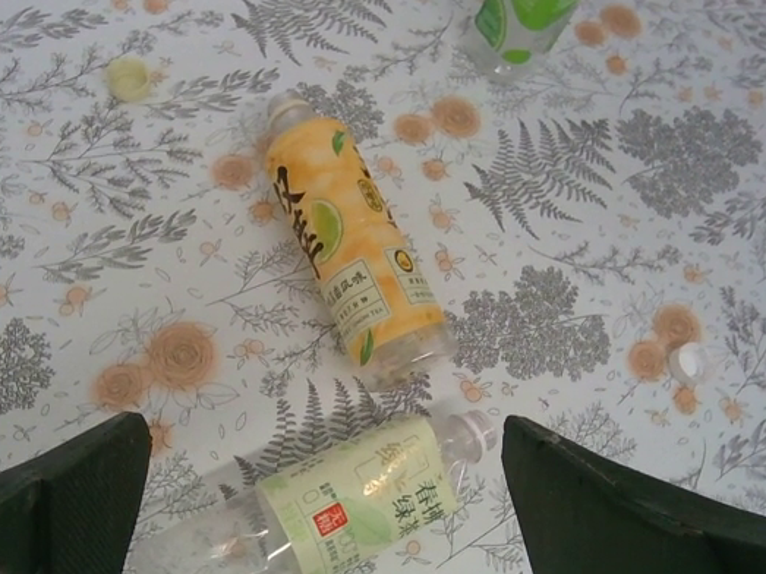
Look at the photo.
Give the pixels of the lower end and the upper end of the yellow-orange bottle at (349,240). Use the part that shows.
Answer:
(414,376) and (280,94)
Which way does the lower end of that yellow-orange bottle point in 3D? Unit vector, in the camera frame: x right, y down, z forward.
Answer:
(0.42, 0.87, -0.27)
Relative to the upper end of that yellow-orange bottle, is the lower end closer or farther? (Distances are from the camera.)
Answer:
closer
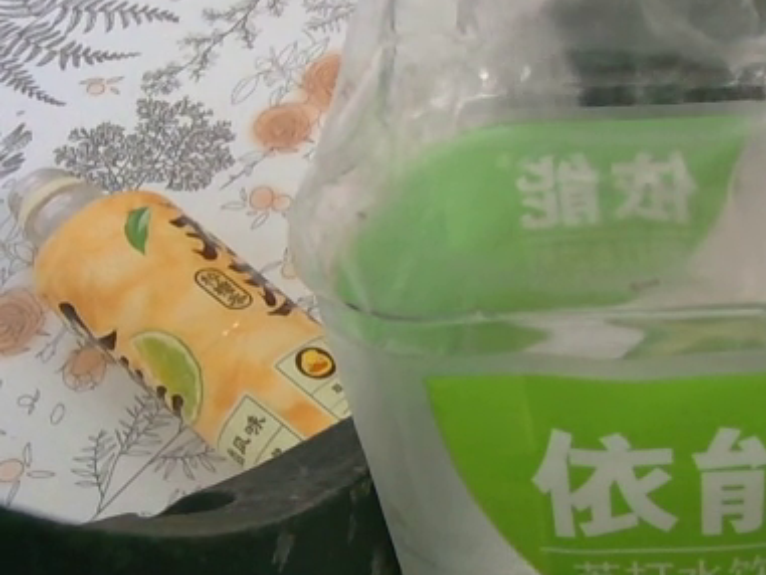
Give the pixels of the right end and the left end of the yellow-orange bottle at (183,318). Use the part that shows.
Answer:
(322,441) and (23,178)
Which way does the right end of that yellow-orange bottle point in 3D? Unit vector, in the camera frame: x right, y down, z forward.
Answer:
(0.71, 0.62, -0.32)
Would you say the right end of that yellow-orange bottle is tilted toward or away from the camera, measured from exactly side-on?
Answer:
toward
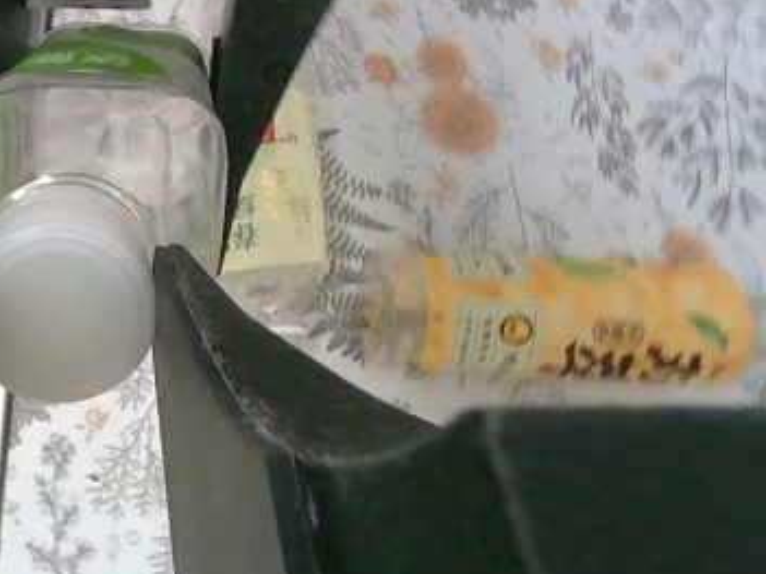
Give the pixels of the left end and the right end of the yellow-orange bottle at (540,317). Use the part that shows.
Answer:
(361,304) and (759,334)
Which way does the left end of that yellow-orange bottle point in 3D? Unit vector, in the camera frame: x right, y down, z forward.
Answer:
(-0.96, -0.05, -0.26)
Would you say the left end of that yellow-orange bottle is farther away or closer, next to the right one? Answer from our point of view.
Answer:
closer
